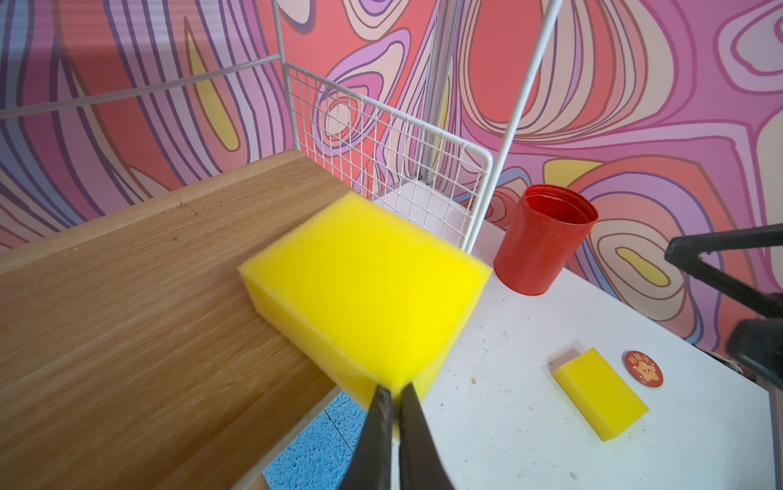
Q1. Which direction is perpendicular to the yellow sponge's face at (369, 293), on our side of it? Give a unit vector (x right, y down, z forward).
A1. (0.04, -0.73, -0.68)

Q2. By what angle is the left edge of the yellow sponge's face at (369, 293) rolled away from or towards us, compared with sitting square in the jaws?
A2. 2° towards.

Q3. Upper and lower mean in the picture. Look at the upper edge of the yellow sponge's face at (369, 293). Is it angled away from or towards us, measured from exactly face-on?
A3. Away.

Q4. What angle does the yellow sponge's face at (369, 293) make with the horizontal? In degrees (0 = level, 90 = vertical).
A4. 2°.

